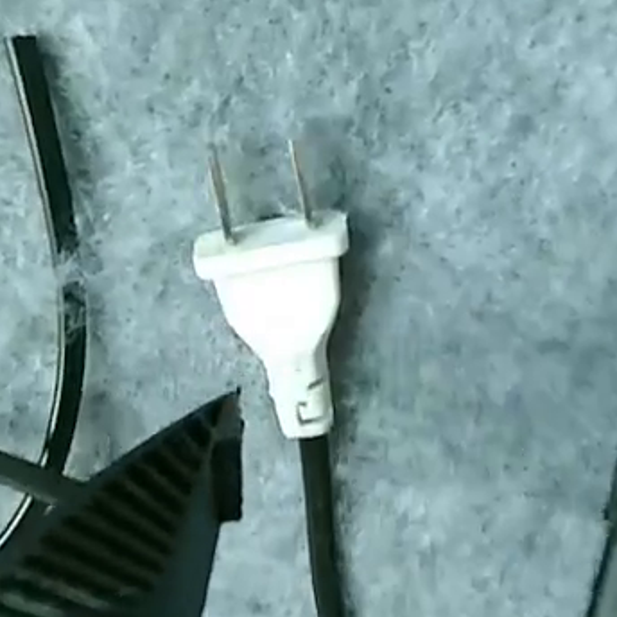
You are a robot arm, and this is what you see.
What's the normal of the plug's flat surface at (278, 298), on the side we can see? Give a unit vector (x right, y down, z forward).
[-0.02, 0.46, -0.89]

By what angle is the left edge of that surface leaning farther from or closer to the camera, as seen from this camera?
Farther from the camera by 3 degrees.

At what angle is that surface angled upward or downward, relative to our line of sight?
Downward by 27 degrees.

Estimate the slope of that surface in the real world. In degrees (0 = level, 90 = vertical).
1 degree.

